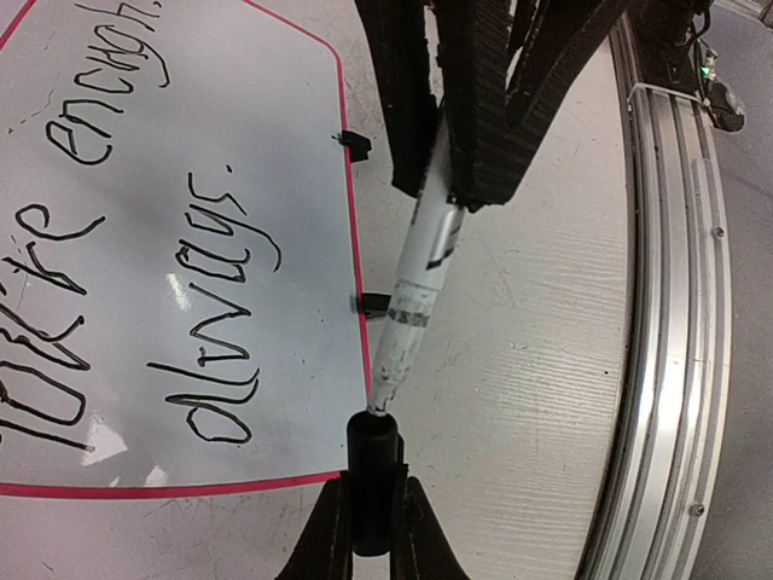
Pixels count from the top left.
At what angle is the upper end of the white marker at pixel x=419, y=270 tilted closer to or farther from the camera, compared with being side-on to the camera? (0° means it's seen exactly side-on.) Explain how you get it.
Ends: upper x=455, y=124; lower x=380, y=416
Axis, lower to upper (right, down, forward): (0.24, -0.96, -0.18)
Result: 7° closer to the camera

